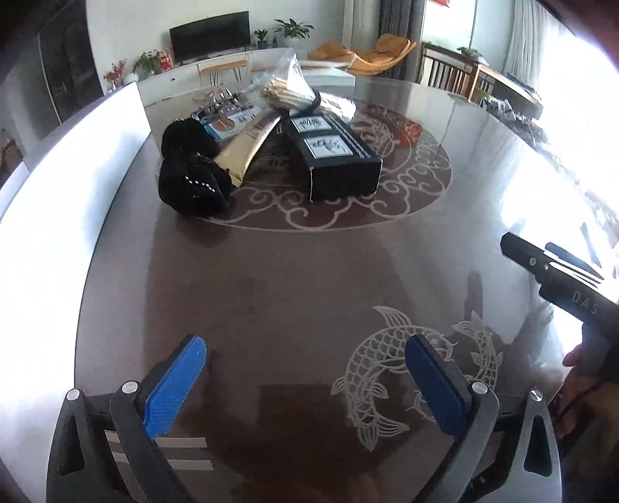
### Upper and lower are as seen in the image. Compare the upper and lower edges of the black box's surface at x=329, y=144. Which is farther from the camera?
the upper edge

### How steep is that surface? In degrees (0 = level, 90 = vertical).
2°

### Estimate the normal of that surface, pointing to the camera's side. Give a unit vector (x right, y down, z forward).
(0.02, -0.56, -0.83)

